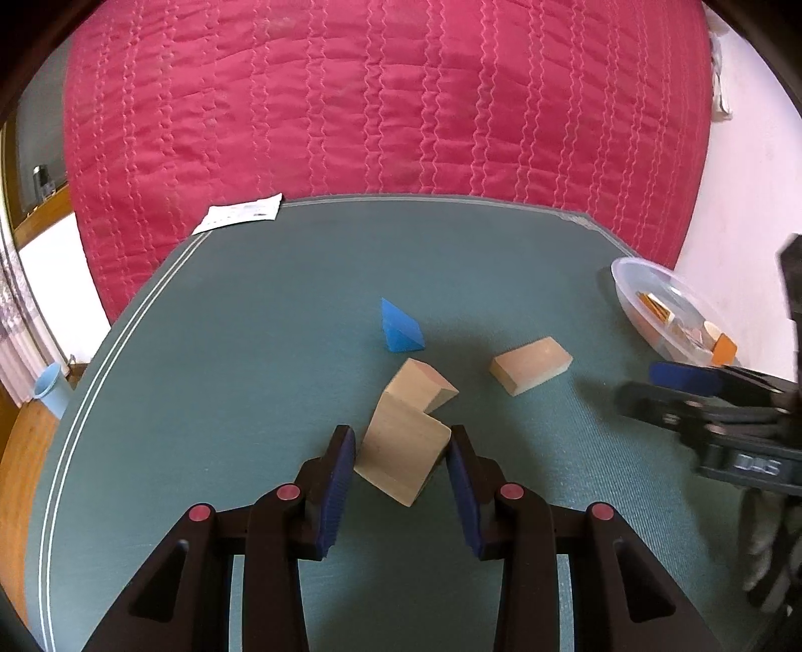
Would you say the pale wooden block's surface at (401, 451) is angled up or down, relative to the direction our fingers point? up
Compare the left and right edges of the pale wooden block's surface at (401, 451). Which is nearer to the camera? right
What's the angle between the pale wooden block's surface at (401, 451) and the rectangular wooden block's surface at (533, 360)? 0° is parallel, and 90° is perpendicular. 51°
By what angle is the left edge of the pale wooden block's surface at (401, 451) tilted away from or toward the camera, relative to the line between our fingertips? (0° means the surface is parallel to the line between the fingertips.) away by 25°
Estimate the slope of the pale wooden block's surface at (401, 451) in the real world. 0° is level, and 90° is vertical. 54°
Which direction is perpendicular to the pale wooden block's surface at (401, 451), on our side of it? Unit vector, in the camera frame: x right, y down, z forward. (-0.41, -0.03, -0.91)
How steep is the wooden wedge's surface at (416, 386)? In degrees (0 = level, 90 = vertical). 47°
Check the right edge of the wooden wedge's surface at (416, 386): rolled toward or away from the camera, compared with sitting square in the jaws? toward
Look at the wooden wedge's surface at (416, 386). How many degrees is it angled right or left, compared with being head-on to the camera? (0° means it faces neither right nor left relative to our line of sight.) left by 30°
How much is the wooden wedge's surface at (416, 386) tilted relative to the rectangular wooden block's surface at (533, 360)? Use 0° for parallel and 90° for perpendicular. 45°
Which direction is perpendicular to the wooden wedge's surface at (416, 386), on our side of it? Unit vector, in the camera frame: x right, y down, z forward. (-0.54, -0.25, -0.80)
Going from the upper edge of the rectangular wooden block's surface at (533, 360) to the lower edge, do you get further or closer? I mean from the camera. closer
